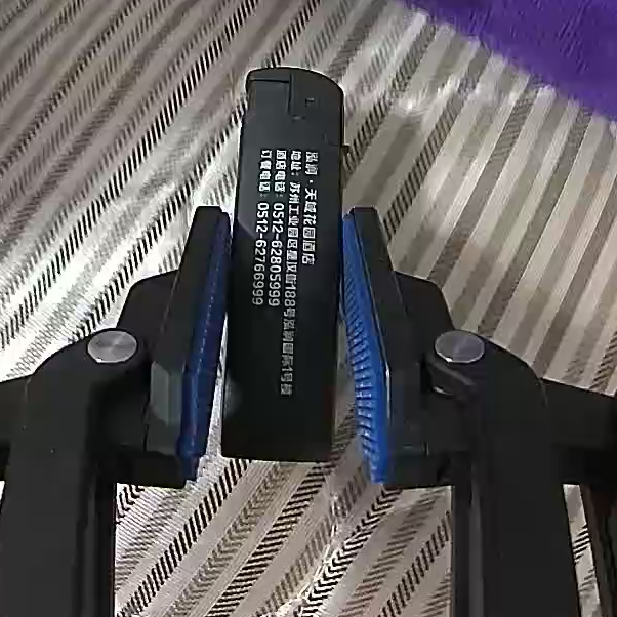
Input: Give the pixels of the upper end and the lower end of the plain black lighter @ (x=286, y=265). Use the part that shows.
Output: (x=293, y=68) and (x=279, y=460)
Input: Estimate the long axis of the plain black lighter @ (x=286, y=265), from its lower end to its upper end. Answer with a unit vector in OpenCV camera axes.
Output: x=0.02, y=-0.99, z=0.13
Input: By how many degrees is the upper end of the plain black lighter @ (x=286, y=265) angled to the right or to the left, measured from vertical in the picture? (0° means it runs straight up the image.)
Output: 2° right
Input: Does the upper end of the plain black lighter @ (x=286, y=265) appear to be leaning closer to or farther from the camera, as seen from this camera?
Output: farther
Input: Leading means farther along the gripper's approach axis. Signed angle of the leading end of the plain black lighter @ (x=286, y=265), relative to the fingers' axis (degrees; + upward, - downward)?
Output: 46
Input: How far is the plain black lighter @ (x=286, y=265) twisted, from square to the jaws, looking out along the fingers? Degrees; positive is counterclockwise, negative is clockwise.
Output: -3
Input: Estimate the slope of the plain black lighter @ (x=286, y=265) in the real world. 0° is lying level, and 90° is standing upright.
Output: 1°
